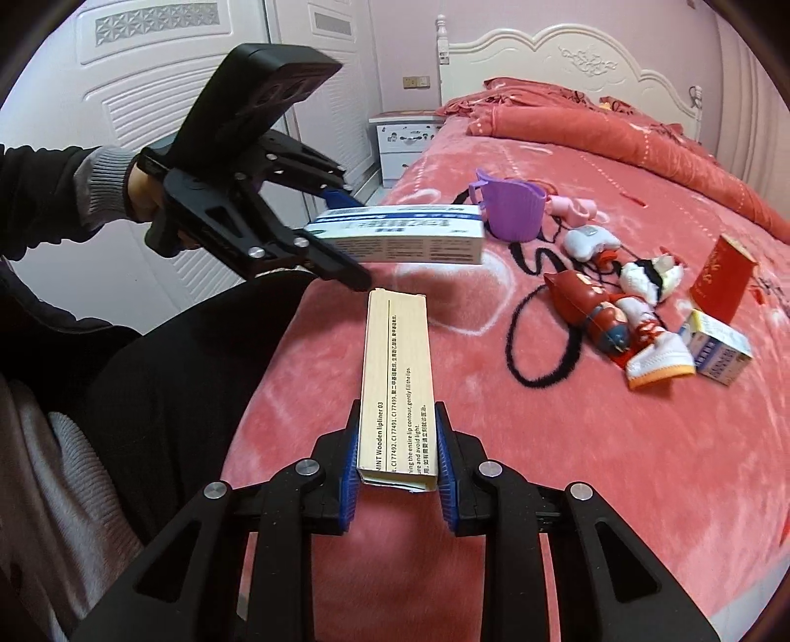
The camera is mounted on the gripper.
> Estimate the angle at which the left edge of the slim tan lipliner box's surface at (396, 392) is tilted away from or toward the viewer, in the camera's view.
toward by 5°
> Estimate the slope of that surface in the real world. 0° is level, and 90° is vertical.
9°
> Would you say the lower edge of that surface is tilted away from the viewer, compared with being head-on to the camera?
no
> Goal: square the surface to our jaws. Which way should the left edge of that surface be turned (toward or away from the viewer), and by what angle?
turn it away from the viewer by 4°
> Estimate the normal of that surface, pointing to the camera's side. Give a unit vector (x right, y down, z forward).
x=0.07, y=-0.71, z=-0.70
